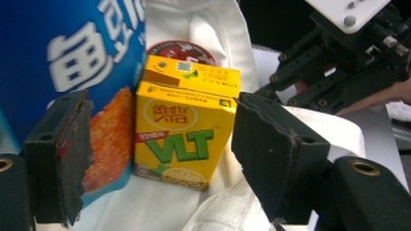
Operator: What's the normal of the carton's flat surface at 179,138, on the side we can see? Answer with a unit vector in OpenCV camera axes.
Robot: x=-0.08, y=0.73, z=-0.68
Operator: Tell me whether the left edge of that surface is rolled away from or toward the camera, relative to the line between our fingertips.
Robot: Away.
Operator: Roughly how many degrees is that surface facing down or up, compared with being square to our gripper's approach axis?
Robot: 29° down.
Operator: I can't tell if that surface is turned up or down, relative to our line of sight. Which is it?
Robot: Down.
